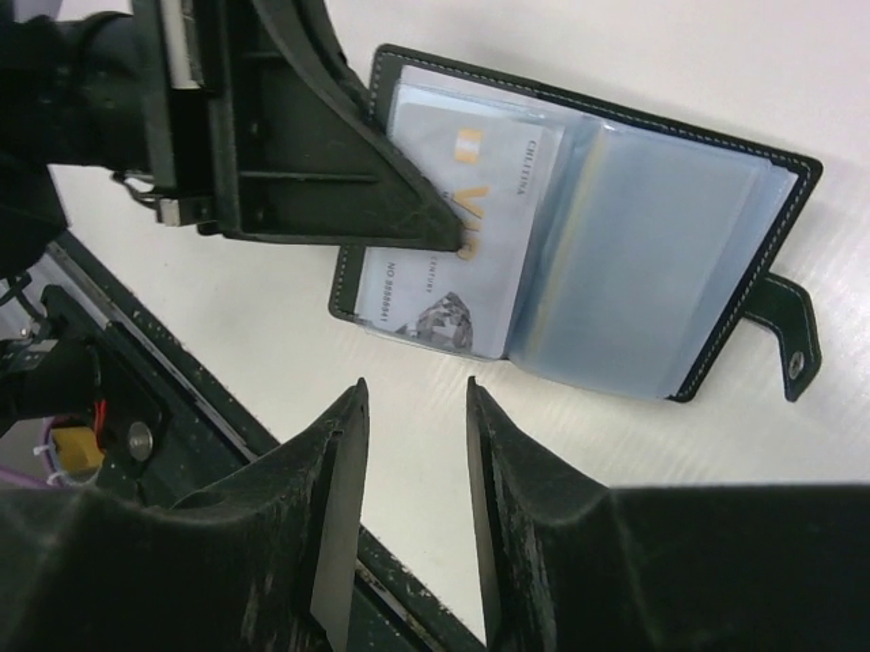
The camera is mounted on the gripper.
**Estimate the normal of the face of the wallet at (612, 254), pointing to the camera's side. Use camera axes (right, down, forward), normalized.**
[-0.16, 0.40, -0.90]

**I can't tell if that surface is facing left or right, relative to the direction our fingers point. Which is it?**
left

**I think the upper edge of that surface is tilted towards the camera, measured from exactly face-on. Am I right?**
yes

